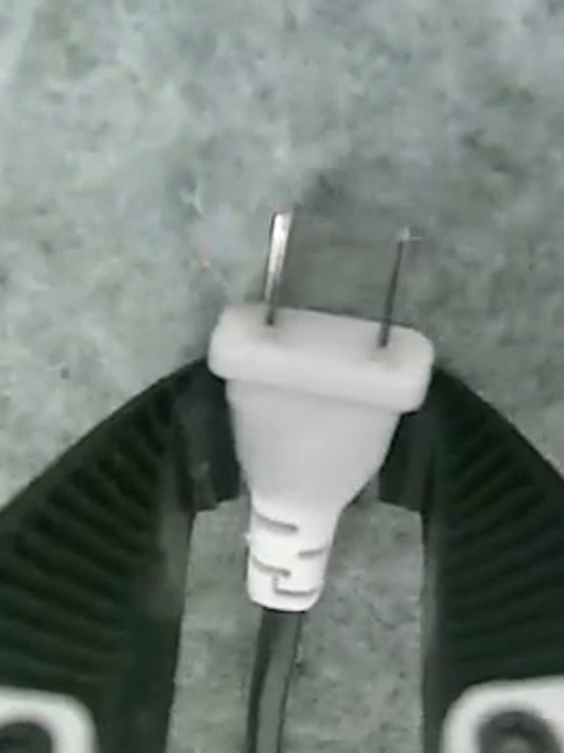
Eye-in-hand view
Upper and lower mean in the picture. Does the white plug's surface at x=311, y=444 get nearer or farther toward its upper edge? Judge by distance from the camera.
Nearer
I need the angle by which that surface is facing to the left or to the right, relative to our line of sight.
4 deg to the left
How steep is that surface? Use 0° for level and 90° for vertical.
4 deg
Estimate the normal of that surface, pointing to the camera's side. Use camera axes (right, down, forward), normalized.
(-0.07, 0.59, -0.80)
